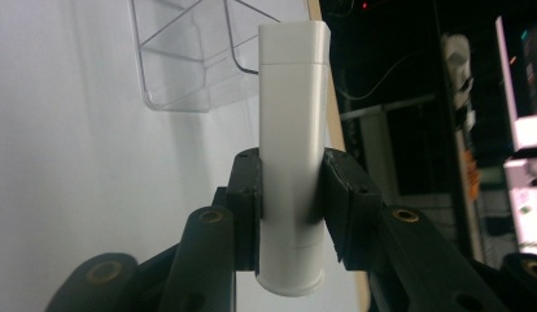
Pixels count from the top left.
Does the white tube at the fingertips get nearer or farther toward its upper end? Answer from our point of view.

nearer

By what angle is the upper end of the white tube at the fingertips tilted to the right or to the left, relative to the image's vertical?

right by 2 deg

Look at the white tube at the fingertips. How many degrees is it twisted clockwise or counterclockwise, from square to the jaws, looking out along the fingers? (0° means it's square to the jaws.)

0 deg

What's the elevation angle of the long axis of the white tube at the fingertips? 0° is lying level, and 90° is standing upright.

17 deg

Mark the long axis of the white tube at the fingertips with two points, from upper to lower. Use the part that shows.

(298, 22) and (288, 295)

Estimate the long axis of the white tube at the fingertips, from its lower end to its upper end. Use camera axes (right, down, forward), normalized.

x=0.02, y=-0.97, z=-0.22

